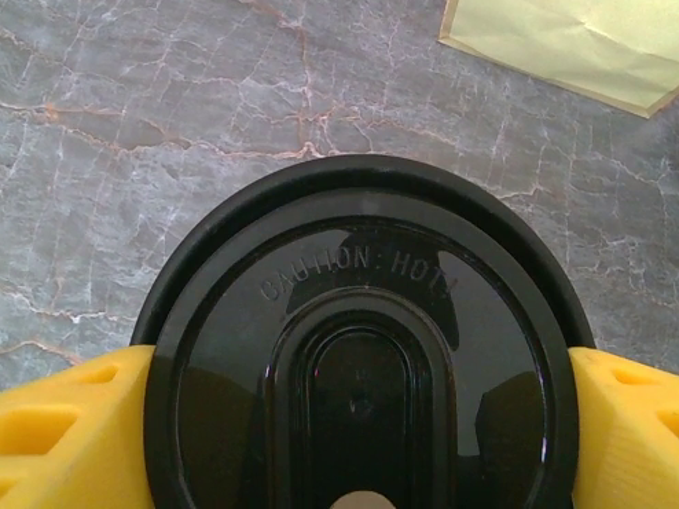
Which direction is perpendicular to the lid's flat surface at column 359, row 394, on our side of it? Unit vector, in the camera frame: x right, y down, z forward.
(0.01, -0.11, -0.99)

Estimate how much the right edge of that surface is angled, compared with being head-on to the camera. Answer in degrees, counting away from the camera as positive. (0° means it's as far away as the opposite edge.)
3

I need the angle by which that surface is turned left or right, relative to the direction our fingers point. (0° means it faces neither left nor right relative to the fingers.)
right by 4°

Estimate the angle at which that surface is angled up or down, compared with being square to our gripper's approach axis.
up by 41°

